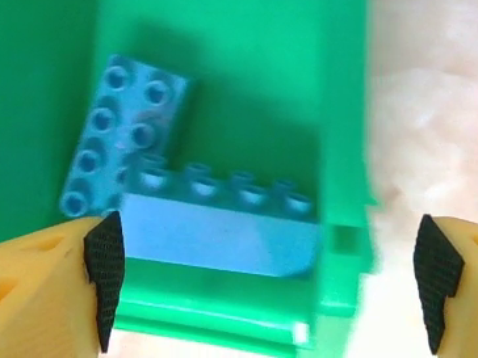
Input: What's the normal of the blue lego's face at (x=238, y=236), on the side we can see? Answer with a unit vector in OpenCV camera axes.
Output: [0.03, 0.14, -0.99]
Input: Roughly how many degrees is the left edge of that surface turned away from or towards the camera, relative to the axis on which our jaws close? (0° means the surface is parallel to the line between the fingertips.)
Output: towards by 4 degrees
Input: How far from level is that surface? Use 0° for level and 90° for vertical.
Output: 15 degrees
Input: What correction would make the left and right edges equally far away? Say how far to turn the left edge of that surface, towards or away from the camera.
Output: turn it away from the camera by 2 degrees
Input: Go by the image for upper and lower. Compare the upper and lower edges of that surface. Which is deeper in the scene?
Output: lower
